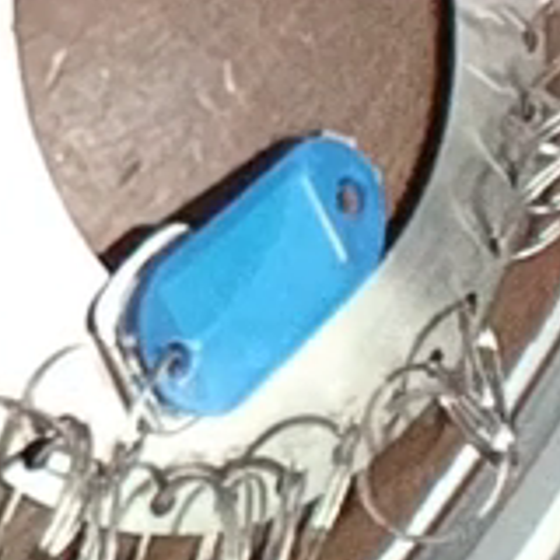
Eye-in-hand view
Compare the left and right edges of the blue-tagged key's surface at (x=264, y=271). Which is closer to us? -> the left edge
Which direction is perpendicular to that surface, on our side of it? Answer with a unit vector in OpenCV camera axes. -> [0.67, -0.06, -0.74]
